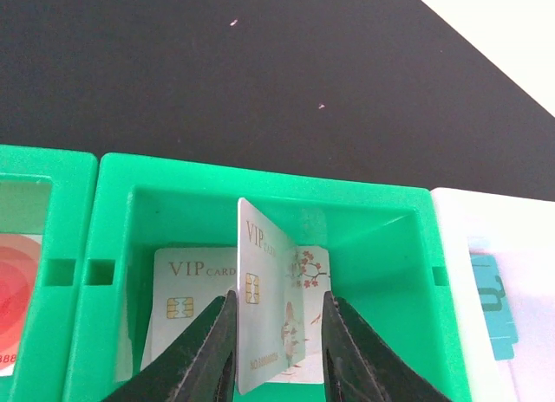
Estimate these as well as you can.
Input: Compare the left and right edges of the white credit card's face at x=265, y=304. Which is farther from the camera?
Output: Right
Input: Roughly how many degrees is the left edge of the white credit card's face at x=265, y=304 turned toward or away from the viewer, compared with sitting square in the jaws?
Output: 75 degrees toward
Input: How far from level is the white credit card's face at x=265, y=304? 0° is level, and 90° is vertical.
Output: 57 degrees
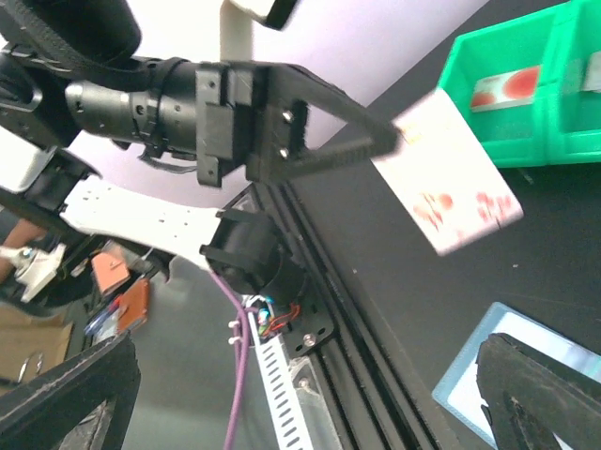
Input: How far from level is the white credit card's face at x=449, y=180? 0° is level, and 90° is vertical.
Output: 59 degrees
